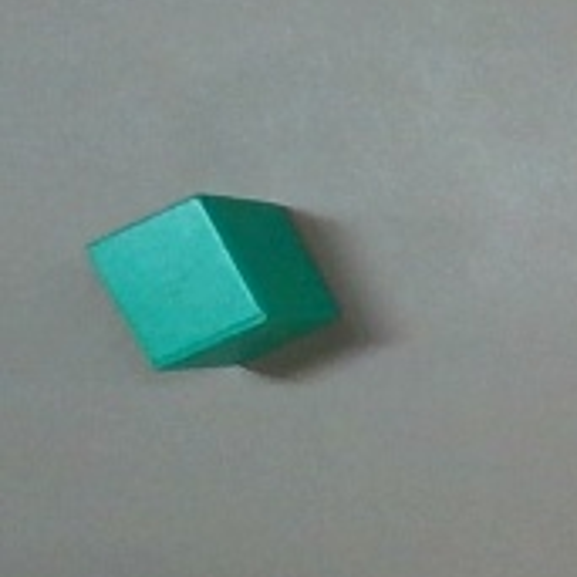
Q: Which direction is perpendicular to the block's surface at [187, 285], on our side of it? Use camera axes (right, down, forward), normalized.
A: x=-0.54, y=0.01, z=-0.84
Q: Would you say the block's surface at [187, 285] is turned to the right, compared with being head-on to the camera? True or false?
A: false
